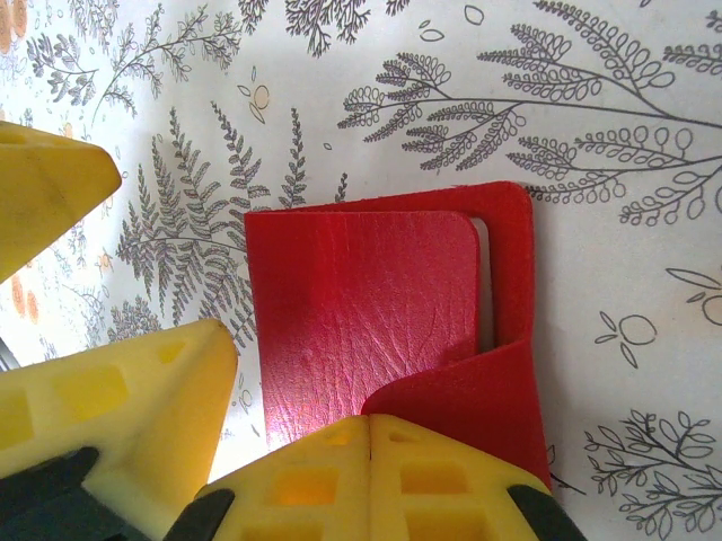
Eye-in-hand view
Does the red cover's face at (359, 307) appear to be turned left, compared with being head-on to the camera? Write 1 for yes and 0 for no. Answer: 1
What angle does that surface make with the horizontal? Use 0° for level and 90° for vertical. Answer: 4°
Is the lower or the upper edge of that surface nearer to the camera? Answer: upper
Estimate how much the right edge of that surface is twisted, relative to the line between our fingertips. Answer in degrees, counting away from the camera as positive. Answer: -38
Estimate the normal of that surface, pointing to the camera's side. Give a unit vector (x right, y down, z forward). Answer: x=-0.62, y=0.17, z=-0.77
